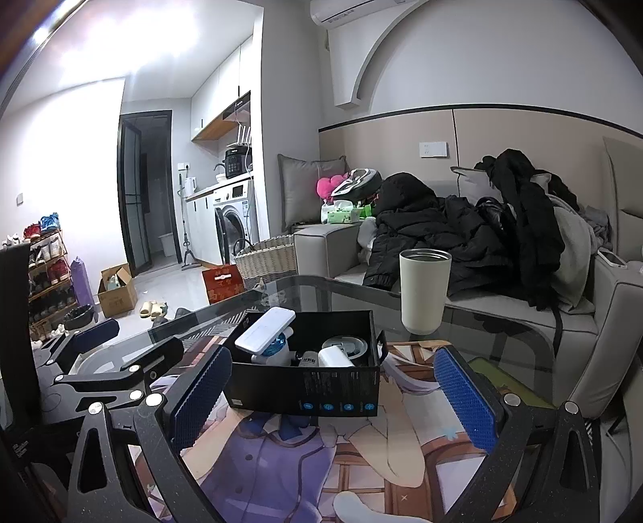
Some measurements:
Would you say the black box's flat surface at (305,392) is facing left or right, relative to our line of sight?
Left.
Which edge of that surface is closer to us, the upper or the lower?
Upper.
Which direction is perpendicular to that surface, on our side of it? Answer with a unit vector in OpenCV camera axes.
(-0.12, 0.26, -0.96)
